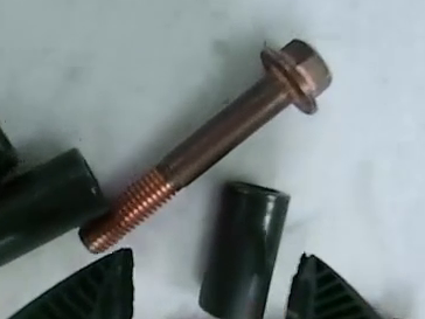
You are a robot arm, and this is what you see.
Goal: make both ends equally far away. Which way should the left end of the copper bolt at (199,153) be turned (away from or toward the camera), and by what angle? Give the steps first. Ends: left (85,245); right (320,55)
Axis, right to left (right, down, forward): [-0.78, 0.63, -0.03]
Result: Turn it 1° away from the camera
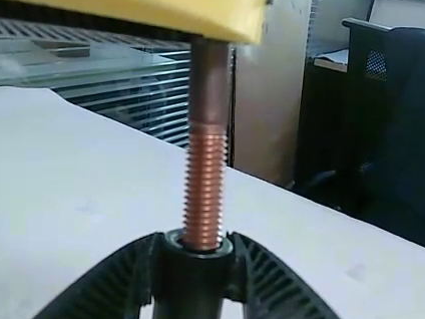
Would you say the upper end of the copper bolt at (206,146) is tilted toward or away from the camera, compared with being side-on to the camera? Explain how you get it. Ends: upper (211,40); lower (201,250)
Axis, lower to upper (right, down, forward): [0.05, -0.96, -0.29]
Result: Toward
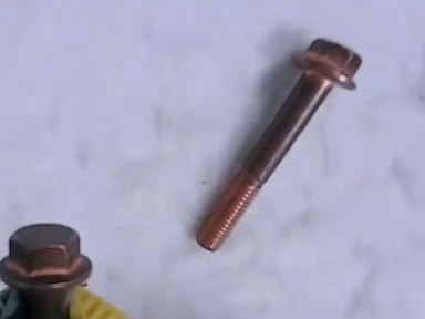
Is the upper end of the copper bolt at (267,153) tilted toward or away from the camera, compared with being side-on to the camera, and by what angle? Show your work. Ends: upper (340,45); lower (202,246)
Axis, lower to upper (right, down, forward): [0.52, -0.84, -0.15]
Result: 6° toward
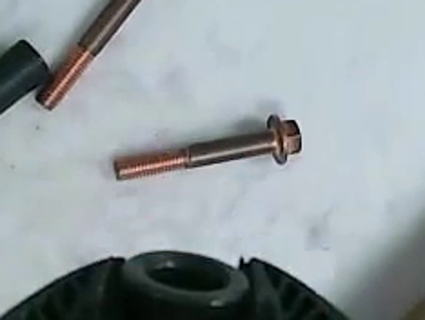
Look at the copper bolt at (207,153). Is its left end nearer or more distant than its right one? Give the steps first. Ends: left (114,170); right (301,136)
Axis, right to left (right, down, forward): [-0.97, 0.18, -0.17]
Result: Nearer
